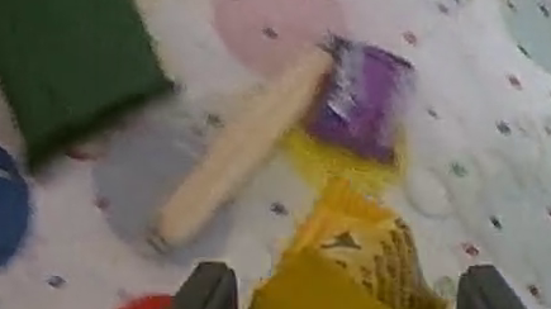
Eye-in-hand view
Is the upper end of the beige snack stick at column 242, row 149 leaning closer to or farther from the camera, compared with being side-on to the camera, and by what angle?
Farther from the camera by 28°.

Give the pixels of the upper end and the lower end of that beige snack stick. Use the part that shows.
column 330, row 51 and column 155, row 247

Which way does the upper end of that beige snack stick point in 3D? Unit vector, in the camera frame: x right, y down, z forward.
x=0.57, y=-0.66, z=0.48

